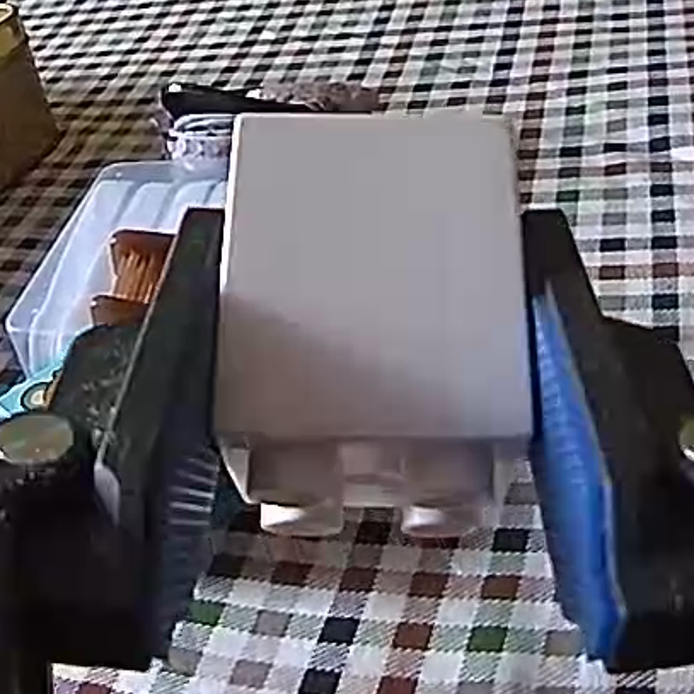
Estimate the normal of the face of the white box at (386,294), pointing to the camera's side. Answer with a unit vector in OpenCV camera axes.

x=-0.08, y=-0.32, z=-0.95

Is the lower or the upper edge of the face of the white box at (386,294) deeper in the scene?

upper

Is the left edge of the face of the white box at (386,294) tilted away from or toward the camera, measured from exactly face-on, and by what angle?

3° away

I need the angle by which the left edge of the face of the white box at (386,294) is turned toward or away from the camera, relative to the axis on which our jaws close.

4° away

